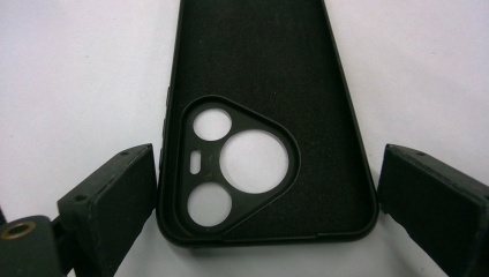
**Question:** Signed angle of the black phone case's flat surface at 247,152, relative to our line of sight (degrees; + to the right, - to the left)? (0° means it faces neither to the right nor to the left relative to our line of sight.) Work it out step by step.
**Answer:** Normal (right, down, forward): [-0.03, -0.41, -0.91]
Result: -1

